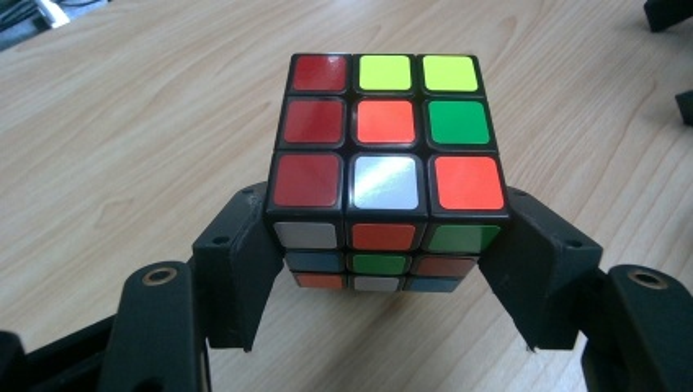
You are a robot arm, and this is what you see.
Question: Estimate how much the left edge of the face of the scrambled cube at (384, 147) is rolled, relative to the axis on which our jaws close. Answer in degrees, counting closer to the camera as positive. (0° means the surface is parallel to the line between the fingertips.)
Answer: -1

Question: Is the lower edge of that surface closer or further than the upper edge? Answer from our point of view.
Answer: Closer.

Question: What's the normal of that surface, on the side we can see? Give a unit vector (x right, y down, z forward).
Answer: [-0.01, -0.44, -0.90]

